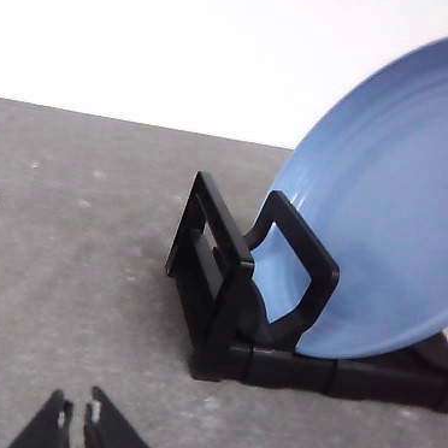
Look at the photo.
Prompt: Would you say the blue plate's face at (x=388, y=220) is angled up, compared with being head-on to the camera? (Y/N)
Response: Y

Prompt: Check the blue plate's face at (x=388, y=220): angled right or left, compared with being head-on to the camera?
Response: Left.

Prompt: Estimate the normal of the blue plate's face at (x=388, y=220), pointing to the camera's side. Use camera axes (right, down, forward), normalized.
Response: (-0.77, -0.44, -0.47)

